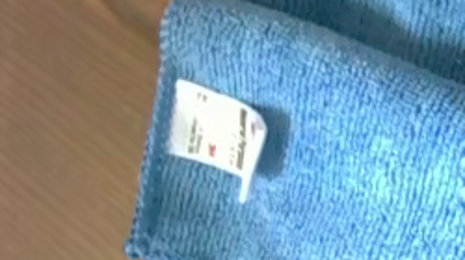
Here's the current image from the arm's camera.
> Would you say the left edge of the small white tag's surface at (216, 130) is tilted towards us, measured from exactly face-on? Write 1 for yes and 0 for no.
0
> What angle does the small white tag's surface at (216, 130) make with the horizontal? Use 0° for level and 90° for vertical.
7 degrees
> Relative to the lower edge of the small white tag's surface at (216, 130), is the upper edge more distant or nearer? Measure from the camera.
nearer
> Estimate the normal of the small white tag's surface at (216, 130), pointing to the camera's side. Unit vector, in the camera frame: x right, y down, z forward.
(-0.63, 0.11, -0.77)
